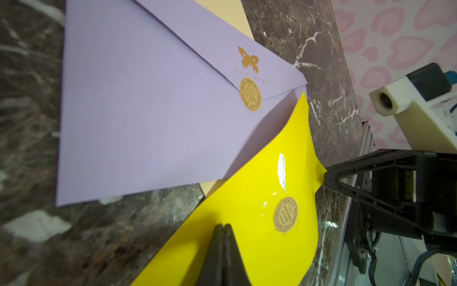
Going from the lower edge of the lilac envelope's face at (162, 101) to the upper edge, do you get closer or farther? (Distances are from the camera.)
Farther.
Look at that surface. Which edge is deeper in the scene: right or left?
The right edge.
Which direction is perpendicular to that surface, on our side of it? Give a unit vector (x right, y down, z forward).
[0.63, -0.12, -0.77]
